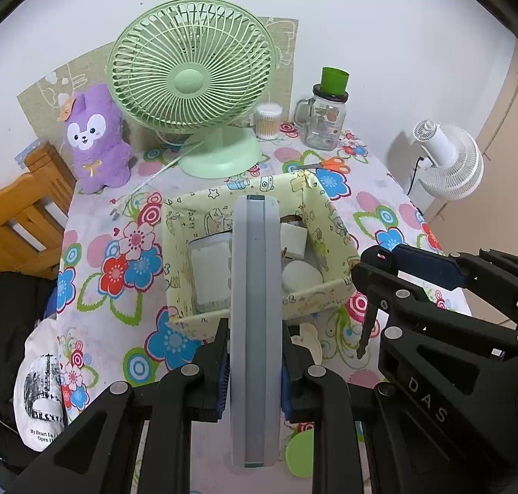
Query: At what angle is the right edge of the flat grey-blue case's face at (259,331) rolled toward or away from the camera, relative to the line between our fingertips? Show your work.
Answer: Normal (right, down, forward): [0.09, -0.33, -0.94]
Line between the fingertips: [1.00, 0.01, 0.05]
Result: 2 degrees away from the camera.
